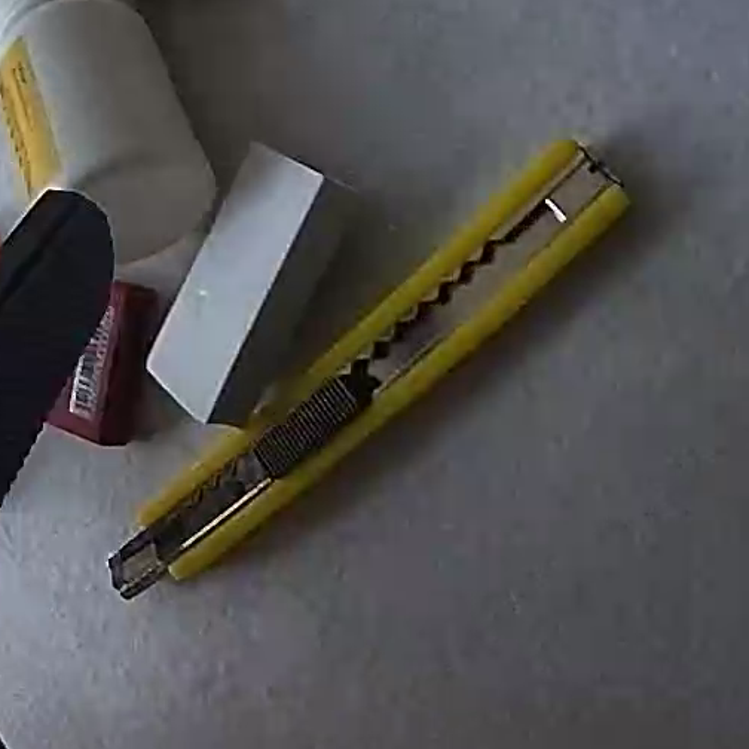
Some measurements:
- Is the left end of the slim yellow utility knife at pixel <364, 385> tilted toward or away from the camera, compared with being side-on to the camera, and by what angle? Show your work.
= Ends: left <114, 589>; right <602, 159>
Axis, right to left (right, down, forward): [-0.70, 0.65, 0.31]
Result: Away from the camera by 22°.
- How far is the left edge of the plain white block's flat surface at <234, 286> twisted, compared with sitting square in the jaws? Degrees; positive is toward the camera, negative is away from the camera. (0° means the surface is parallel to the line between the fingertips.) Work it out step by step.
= Normal (right, down, forward): [-0.65, -0.15, -0.75]
Line between the fingertips: [1.00, 0.02, -0.09]
Result: -35
